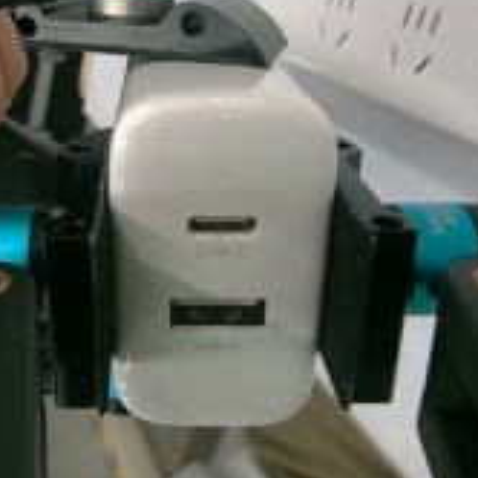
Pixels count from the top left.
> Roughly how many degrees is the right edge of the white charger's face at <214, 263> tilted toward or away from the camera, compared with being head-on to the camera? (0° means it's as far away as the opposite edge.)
7° away
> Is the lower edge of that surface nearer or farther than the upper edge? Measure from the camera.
farther
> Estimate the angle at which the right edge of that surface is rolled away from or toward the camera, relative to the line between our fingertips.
0°
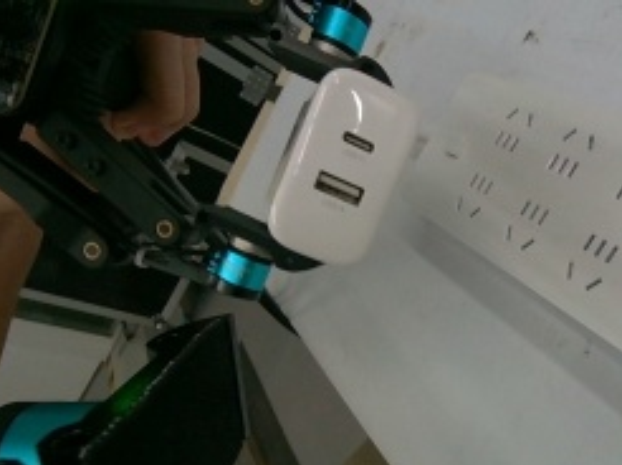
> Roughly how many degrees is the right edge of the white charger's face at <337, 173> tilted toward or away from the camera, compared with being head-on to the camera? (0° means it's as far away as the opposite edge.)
1° toward
